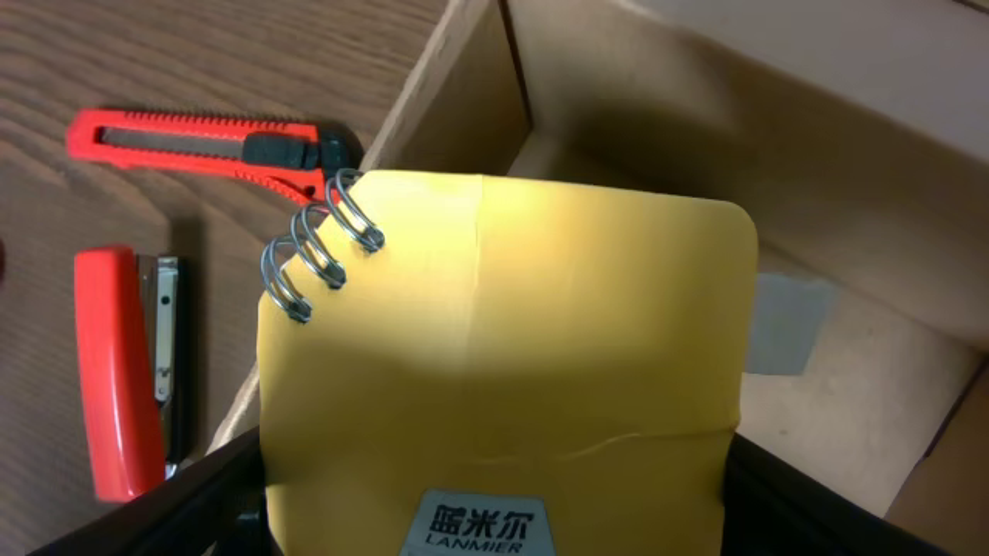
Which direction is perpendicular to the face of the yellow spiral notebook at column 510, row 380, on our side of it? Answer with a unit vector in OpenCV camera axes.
[0.00, 0.04, -1.00]

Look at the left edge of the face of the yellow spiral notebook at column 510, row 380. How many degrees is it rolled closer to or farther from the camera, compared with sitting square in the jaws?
0 degrees

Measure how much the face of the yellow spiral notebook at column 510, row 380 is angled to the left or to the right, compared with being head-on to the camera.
Right by 2 degrees

